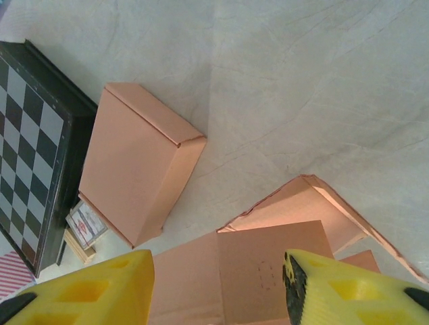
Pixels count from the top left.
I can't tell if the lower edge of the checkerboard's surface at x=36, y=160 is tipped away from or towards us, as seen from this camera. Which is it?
away

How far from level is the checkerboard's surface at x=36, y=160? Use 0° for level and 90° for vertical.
1°

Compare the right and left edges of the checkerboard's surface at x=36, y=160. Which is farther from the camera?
left

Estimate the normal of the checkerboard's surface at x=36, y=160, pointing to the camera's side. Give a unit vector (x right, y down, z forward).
(-0.50, 0.25, -0.83)

